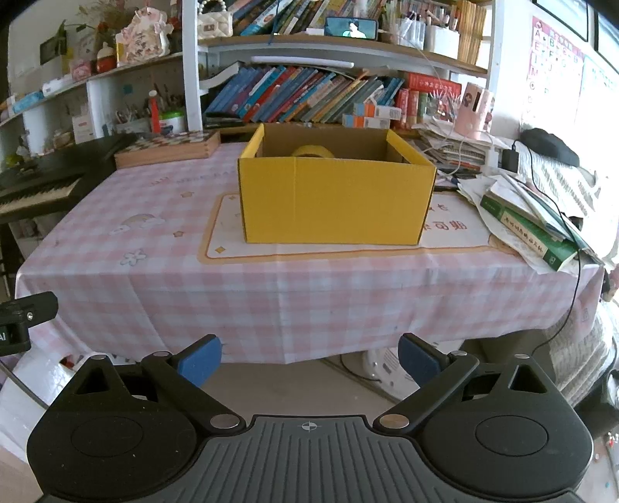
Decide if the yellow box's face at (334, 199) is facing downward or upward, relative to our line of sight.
Downward.

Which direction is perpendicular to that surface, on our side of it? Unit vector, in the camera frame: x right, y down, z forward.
x=0.04, y=0.60, z=-0.80

